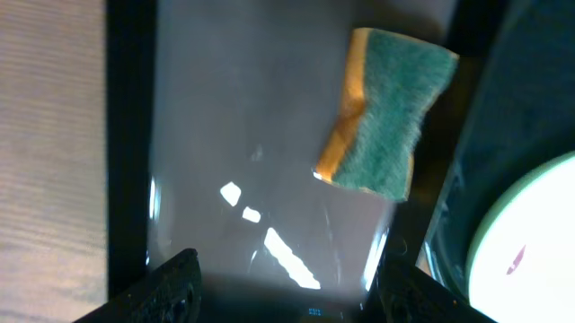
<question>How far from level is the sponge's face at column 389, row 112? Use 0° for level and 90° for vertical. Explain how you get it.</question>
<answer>Normal (right, down, forward): (-0.06, 0.29, -0.96)
Up: (-0.01, 0.28, -0.96)
Result: 3°</answer>
